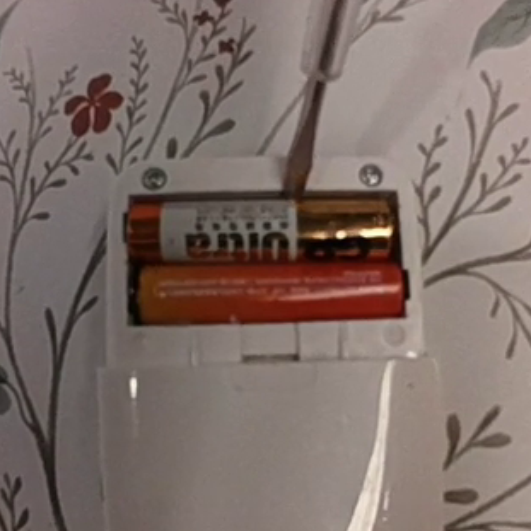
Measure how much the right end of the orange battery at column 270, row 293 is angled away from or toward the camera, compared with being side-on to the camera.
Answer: Away from the camera by 3°.
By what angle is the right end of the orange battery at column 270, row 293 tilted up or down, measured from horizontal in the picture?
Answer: 0°.
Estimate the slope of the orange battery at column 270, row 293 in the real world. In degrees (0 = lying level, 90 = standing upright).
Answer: 11°.
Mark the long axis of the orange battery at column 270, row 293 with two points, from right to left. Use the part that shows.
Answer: column 403, row 293 and column 137, row 293
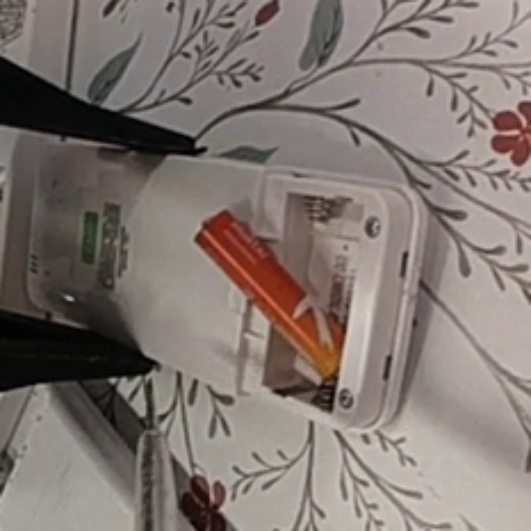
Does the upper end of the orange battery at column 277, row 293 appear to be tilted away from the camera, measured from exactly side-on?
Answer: Yep.
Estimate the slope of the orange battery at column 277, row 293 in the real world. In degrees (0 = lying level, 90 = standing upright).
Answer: 24°.
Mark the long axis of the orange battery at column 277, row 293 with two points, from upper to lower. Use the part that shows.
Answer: column 208, row 219 and column 344, row 367
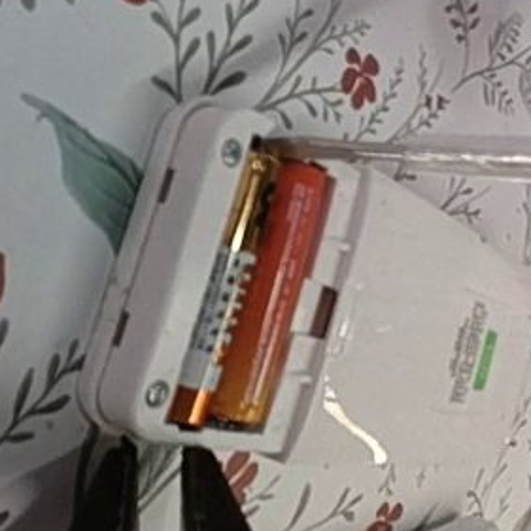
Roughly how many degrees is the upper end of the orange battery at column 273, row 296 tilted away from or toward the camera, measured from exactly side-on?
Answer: Away from the camera by 1°.
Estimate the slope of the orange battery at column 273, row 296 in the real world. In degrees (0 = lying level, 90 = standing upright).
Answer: 1°.
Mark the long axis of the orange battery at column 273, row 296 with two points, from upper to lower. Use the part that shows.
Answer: column 310, row 165 and column 233, row 426
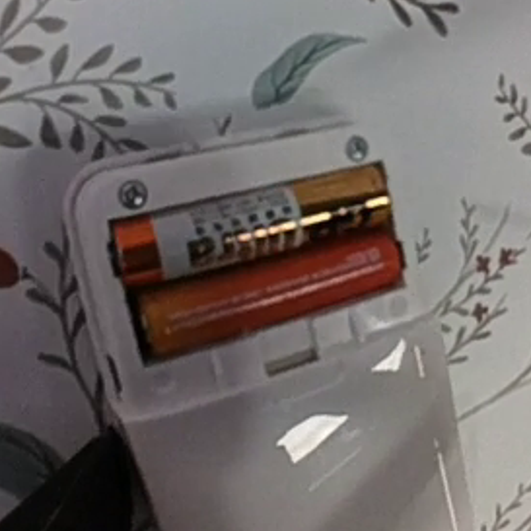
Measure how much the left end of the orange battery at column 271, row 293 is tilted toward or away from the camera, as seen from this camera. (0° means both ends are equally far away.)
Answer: Toward the camera by 19°.
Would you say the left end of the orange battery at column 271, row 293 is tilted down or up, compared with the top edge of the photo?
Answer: Down.
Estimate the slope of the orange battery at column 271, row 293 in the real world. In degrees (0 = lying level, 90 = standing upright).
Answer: 1°.
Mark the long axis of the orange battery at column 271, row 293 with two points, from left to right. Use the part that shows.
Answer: column 141, row 329 and column 400, row 253
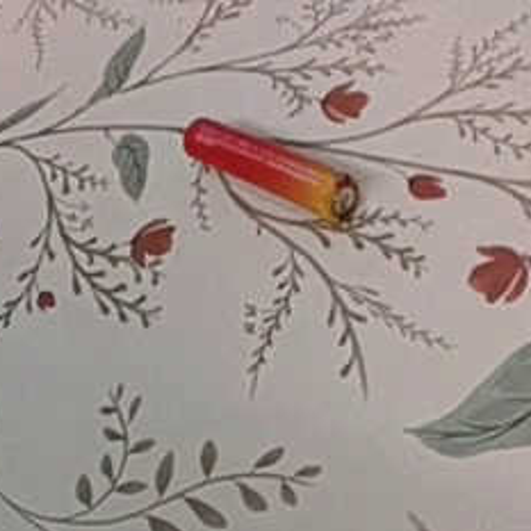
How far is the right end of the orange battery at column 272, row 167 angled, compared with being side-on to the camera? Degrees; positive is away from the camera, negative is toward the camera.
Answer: -41
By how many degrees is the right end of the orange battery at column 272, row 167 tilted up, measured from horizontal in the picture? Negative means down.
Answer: -23
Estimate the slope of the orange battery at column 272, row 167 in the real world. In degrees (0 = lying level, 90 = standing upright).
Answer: 0°.
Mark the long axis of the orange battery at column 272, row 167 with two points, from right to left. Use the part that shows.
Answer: column 357, row 205 and column 184, row 132
